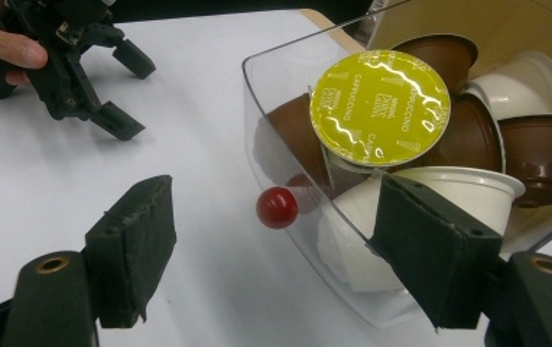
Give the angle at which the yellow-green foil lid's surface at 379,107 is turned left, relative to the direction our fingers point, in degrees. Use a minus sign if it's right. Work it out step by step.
Normal (right, down, forward): x=-0.11, y=-0.30, z=-0.95
Fingers: x=-0.10, y=-0.31, z=0.95
Result: 15

